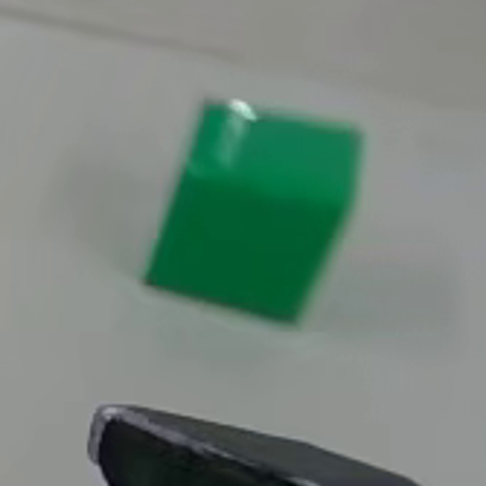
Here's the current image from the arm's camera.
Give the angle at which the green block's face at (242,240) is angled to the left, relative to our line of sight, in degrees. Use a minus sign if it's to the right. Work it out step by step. Normal (right, down, forward): x=-0.02, y=0.45, z=-0.89
Result: 1
